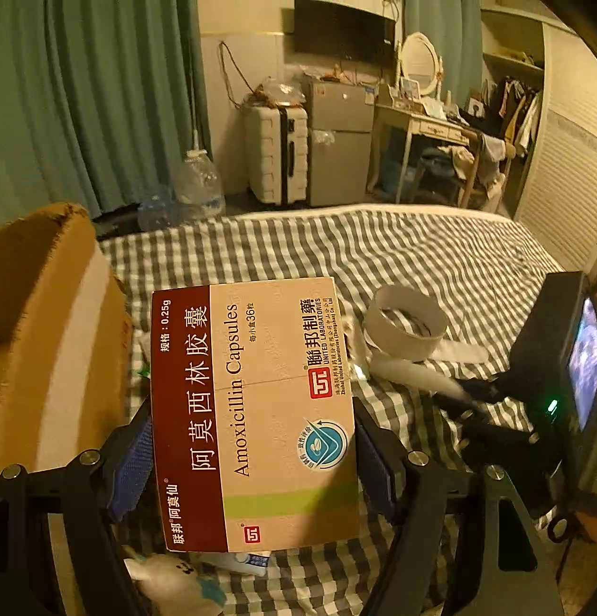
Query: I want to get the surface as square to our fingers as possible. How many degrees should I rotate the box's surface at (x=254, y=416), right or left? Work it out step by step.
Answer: Normal (right, down, forward): (0.14, -0.33, -0.93)
Fingers: (-0.17, -0.21, 0.96)
Result: Turn it 2° right.
